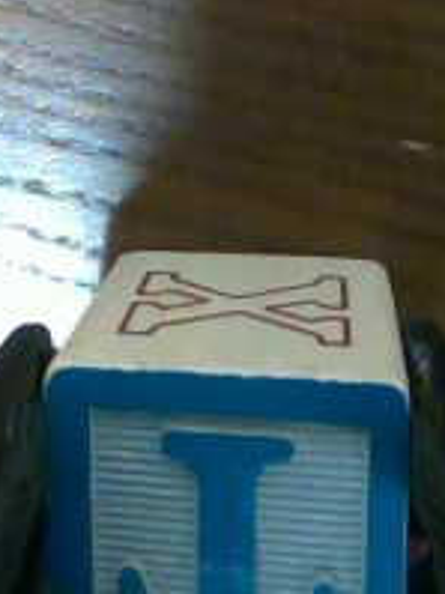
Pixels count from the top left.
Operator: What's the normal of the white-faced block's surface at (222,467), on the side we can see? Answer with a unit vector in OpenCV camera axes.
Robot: [-0.02, 0.30, -0.95]
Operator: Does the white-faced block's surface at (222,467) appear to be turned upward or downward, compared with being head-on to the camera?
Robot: Downward.
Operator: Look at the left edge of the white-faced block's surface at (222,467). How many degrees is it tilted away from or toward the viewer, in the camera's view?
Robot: Away from the viewer by 2°.
